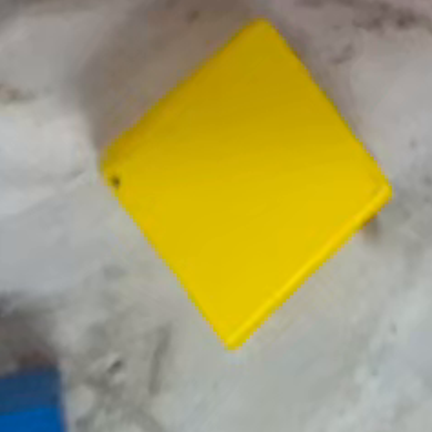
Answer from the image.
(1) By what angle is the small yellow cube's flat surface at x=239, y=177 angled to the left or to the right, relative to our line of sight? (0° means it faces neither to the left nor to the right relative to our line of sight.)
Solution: Right by 6°
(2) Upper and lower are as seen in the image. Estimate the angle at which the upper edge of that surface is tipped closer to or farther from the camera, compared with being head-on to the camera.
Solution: Closer by 9°
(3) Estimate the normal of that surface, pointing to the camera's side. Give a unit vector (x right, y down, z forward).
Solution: (0.09, 0.18, -0.98)
